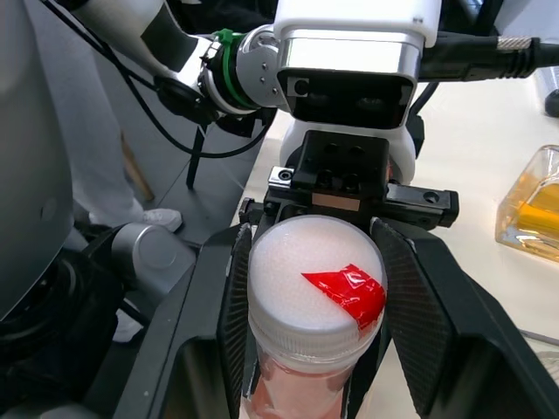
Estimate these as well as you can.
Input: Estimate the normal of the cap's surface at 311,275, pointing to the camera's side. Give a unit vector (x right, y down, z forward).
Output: (-0.05, -0.72, -0.69)
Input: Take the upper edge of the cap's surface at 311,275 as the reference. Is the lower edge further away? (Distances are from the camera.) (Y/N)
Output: N
